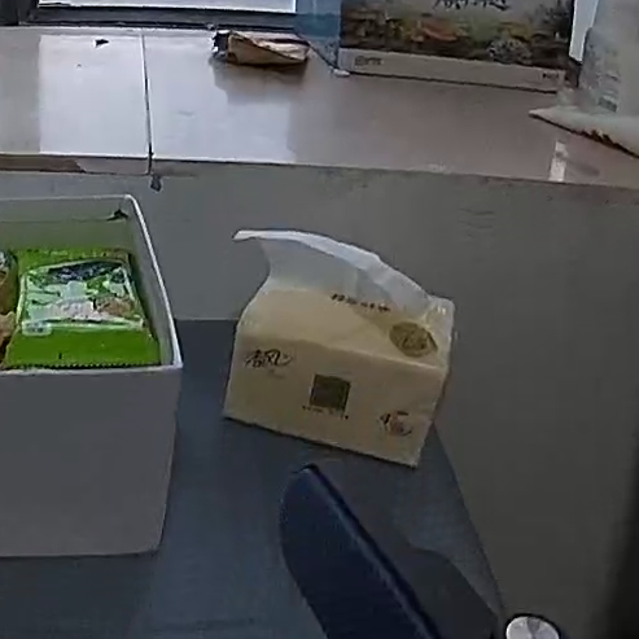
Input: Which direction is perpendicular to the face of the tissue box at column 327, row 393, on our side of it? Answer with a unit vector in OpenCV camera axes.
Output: (-0.19, 0.45, -0.87)
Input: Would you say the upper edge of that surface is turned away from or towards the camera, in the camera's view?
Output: Towards
